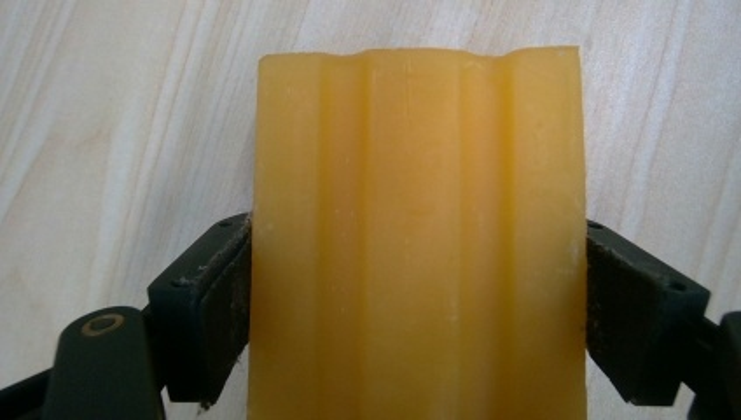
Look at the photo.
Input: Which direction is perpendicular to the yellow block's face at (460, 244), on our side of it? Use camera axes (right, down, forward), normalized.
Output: (0.04, -0.01, -1.00)
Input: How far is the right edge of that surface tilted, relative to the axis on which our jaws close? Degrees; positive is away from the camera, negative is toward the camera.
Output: 2
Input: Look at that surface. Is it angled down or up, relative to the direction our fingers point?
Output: Up.
